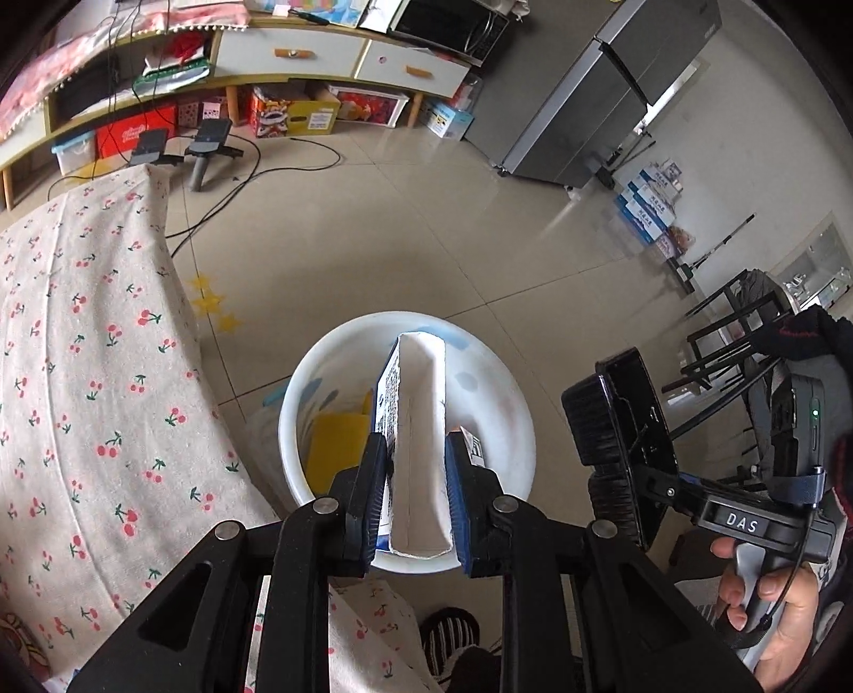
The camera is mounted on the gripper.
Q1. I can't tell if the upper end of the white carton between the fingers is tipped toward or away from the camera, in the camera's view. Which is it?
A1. away from the camera

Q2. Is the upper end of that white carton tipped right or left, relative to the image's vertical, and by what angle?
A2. 1° left

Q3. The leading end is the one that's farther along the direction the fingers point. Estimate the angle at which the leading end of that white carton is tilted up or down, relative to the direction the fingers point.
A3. 41° up

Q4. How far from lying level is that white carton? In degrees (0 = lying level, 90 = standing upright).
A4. 4°

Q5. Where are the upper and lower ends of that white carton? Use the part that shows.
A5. 415,332 and 417,558

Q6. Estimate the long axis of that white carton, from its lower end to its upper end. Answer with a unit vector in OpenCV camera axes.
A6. [-0.03, -0.81, 0.58]

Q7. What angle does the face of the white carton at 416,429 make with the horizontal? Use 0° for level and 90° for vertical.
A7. 14°

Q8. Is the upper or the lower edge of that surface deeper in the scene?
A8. the upper edge

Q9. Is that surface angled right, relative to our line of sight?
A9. yes

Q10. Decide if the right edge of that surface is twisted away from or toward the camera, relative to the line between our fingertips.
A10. away from the camera

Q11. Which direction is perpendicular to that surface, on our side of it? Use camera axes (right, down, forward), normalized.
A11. [0.20, -0.57, -0.80]

